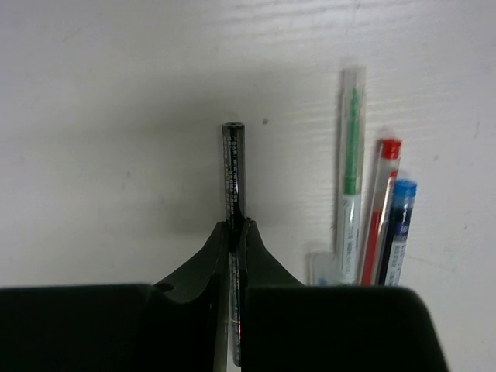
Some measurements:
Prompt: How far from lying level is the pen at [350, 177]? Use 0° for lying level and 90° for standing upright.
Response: 3 degrees

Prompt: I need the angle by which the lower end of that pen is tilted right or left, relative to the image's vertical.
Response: Left by 2 degrees

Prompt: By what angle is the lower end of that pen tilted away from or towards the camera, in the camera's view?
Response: Away by 20 degrees

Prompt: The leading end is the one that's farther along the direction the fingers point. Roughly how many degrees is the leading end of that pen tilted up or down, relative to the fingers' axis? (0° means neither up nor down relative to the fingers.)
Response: Up by 59 degrees

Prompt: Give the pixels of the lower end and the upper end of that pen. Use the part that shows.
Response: [345, 283] and [354, 68]

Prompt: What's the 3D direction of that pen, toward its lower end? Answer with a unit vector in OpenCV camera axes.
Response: (0.07, 0.94, 0.32)

